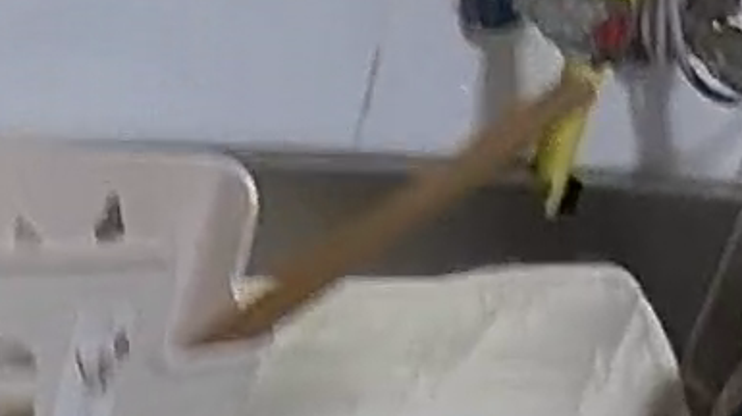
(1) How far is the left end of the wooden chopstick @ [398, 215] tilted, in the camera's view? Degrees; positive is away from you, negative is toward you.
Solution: 8
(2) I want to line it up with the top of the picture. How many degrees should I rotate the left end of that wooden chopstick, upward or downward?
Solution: turn it 34° upward
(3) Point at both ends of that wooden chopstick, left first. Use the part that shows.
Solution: [199, 351] and [594, 81]
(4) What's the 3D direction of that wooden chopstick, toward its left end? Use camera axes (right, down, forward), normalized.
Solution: [-0.81, 0.56, 0.14]
